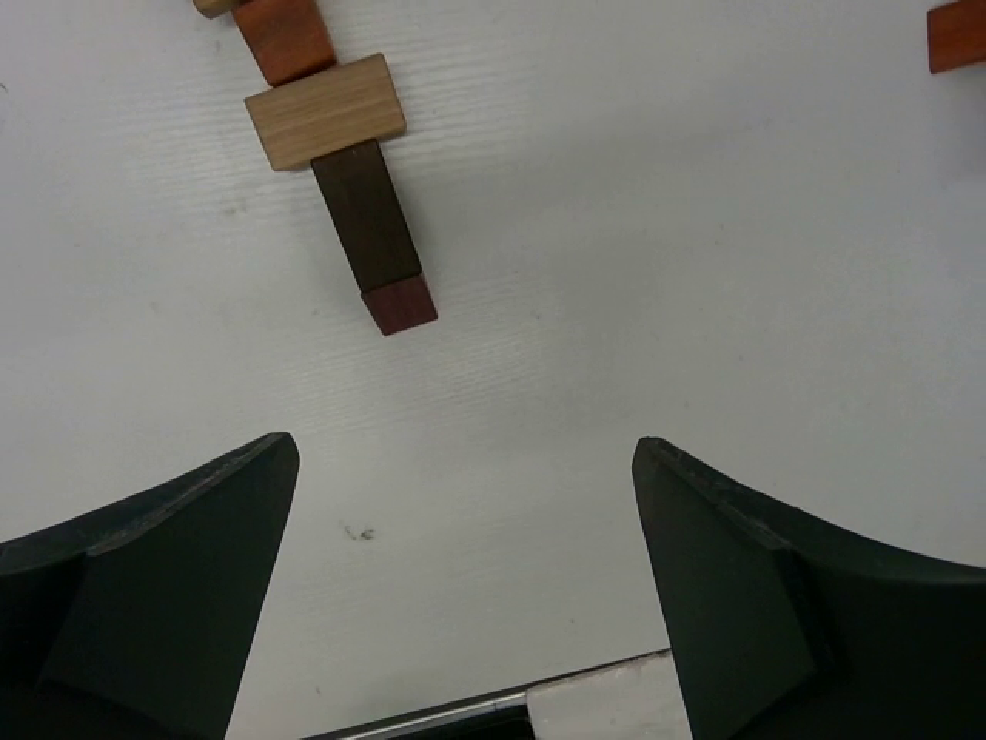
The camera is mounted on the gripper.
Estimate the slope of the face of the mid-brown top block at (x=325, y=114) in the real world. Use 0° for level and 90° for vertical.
1°
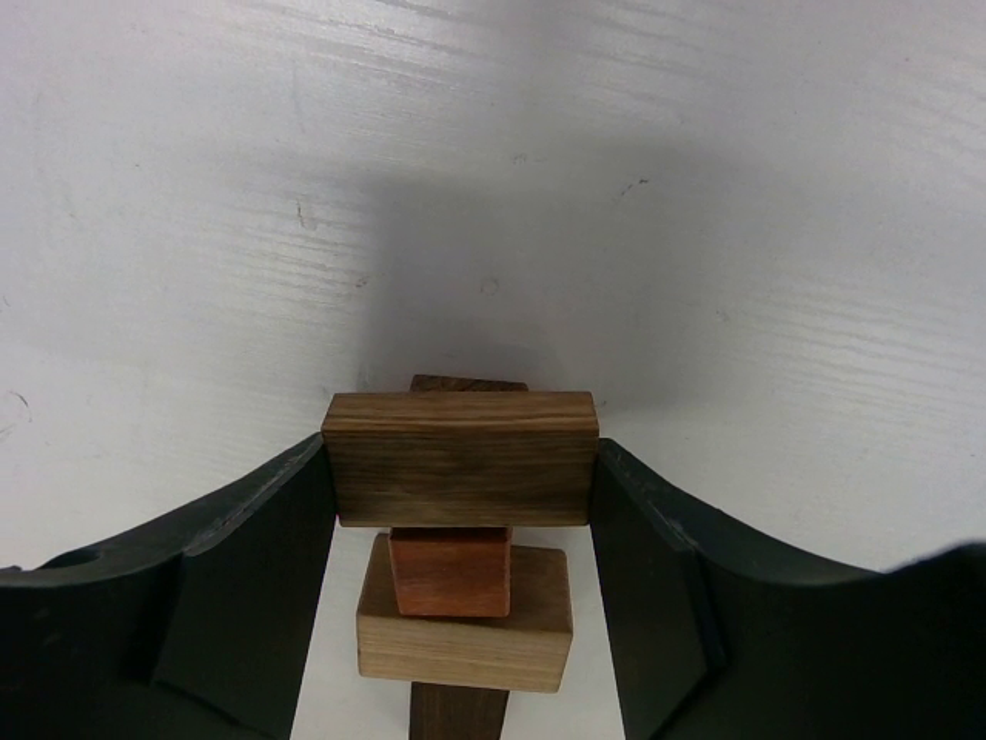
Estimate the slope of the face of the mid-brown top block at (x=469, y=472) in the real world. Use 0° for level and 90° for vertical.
3°
